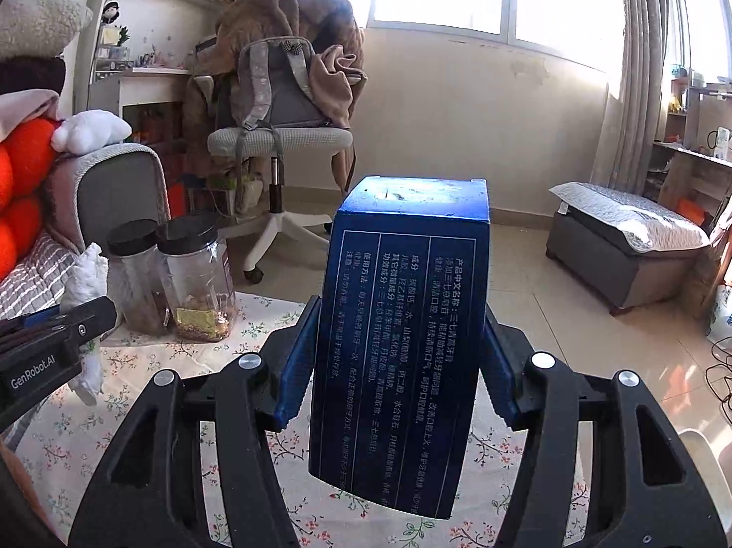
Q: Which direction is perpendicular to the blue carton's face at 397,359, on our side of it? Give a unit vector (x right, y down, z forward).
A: (-0.27, -0.10, -0.96)
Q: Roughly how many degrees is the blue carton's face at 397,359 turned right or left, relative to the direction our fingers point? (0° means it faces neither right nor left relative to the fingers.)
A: 11° left
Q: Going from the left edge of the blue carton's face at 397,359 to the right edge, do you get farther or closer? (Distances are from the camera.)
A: Closer
